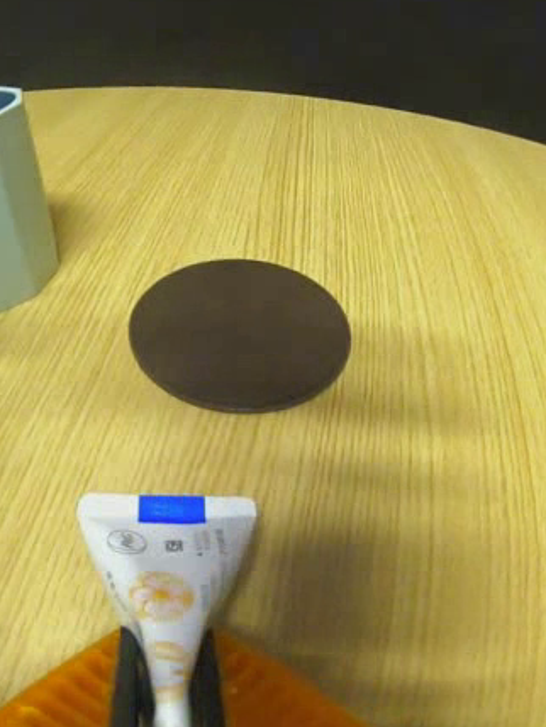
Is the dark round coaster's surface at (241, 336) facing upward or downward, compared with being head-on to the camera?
Up.
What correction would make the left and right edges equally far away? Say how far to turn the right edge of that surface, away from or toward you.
Turn it 4 deg toward me.
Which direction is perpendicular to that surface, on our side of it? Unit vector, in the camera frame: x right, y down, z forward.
[0.10, -0.62, -0.78]
